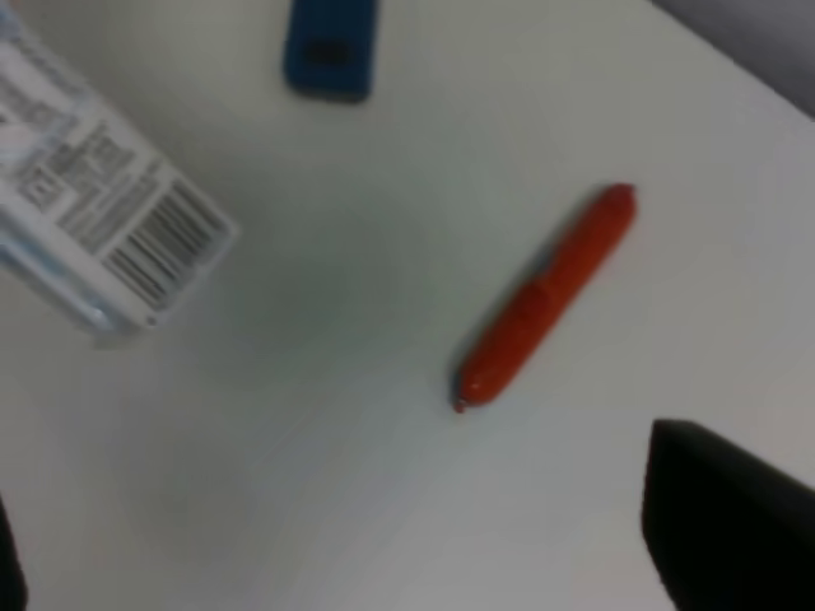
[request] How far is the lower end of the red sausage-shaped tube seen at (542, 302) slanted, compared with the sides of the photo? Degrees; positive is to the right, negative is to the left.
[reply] -38
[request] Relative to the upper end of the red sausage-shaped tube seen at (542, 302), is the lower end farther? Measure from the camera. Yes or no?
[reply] No
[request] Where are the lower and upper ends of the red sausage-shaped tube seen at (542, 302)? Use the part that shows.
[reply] (456, 410) and (633, 188)
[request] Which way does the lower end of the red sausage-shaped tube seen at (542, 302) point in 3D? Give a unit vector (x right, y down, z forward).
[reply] x=-0.62, y=0.72, z=-0.32
